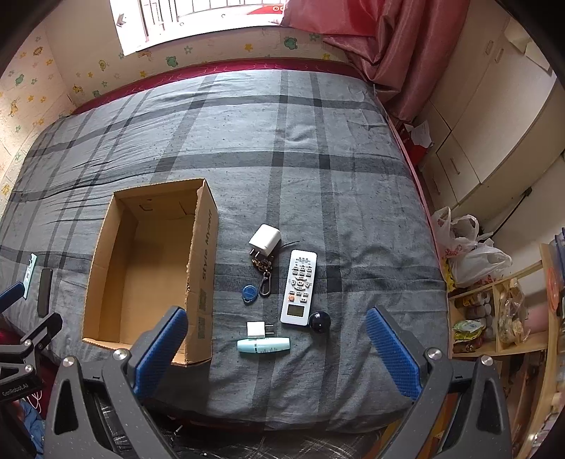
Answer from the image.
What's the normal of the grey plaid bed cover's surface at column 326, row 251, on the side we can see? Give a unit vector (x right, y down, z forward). x=0.01, y=-0.46, z=-0.89
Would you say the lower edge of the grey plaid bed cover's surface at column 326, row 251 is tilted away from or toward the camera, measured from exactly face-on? Toward the camera.
